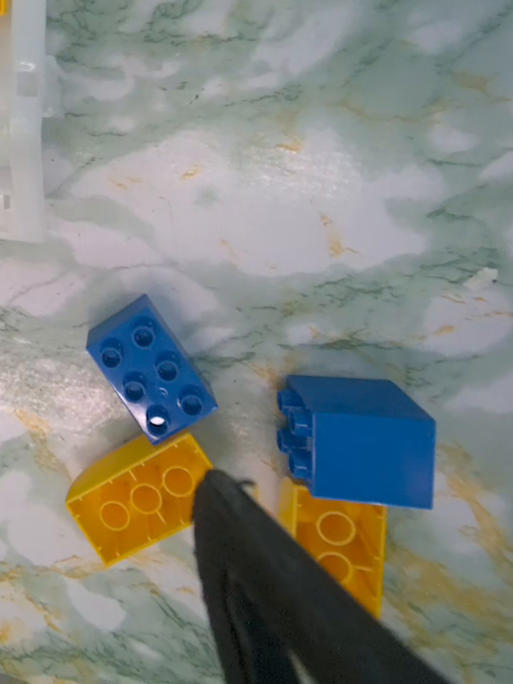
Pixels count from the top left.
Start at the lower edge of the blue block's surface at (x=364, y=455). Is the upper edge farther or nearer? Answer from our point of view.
Nearer.

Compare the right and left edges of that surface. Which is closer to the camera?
The left edge.

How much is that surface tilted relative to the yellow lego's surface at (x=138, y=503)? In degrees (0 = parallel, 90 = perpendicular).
1°.

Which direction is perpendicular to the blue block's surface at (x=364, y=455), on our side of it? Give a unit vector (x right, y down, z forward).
[0.19, 0.32, -0.93]

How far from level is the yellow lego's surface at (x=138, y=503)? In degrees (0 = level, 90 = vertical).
1°.

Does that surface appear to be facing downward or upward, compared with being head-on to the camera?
Downward.

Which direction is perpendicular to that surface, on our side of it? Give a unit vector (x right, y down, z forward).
[0.21, 0.31, -0.93]

